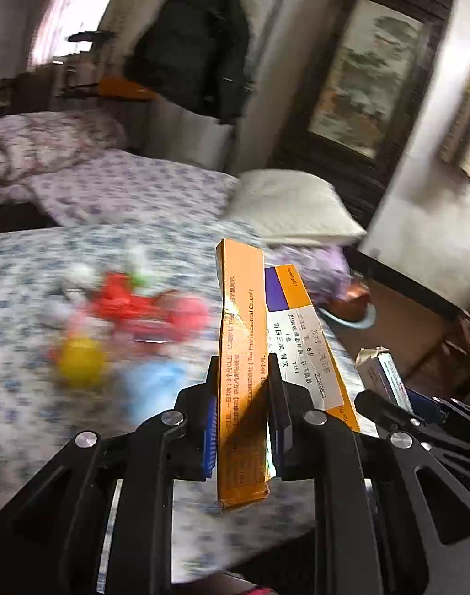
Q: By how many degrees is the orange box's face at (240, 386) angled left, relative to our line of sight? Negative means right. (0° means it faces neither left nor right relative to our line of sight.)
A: -21
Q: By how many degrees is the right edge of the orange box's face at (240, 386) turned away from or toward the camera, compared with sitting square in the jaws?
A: Away by 20°
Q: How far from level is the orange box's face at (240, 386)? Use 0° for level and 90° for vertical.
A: 19°
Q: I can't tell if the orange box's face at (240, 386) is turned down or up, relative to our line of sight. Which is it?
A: Up
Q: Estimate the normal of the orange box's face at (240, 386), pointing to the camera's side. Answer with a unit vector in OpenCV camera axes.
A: [0.33, -0.47, -0.82]
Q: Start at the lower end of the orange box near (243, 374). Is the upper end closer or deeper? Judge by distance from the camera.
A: Deeper
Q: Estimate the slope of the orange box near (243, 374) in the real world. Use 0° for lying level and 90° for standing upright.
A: 18°
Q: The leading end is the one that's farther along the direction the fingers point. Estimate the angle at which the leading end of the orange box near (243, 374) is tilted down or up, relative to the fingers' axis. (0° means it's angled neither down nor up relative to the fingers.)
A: Up by 44°
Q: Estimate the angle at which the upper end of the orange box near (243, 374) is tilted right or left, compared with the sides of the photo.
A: 0°
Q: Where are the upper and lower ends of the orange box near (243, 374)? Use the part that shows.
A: (243, 238) and (243, 508)
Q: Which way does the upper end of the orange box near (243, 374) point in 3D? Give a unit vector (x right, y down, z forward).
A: [0.02, -0.87, 0.50]
